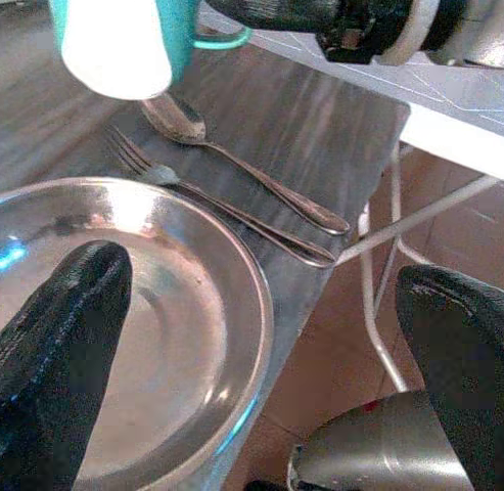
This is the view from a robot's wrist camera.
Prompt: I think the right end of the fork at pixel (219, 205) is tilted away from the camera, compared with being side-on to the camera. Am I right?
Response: Nope

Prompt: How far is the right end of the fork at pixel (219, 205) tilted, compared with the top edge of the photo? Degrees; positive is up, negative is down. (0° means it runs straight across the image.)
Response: -28

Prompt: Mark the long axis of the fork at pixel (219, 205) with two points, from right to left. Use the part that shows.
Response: (333, 265) and (99, 142)

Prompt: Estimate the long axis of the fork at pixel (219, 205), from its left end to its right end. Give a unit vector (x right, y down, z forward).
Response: [0.87, 0.47, -0.14]

